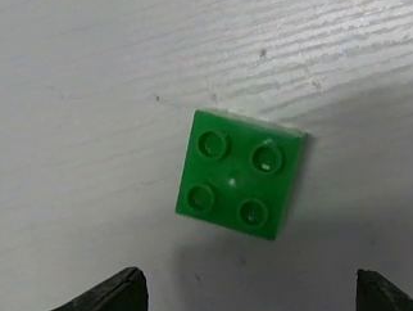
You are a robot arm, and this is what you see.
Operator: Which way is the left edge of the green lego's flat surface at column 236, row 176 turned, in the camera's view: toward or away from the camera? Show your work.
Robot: Normal (right, down, forward): (-0.26, 0.15, -0.95)
Result: away from the camera
